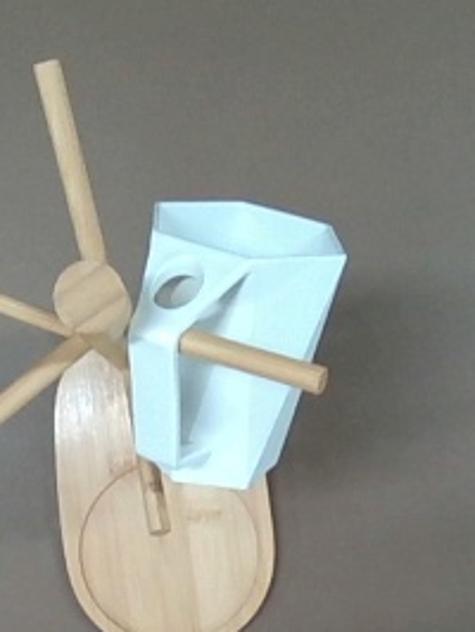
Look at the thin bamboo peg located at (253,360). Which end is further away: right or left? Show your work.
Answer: Ends: right (326,382); left (181,338)
Axis, left to right (right, down, forward): x=0.88, y=0.25, z=-0.41
Result: left
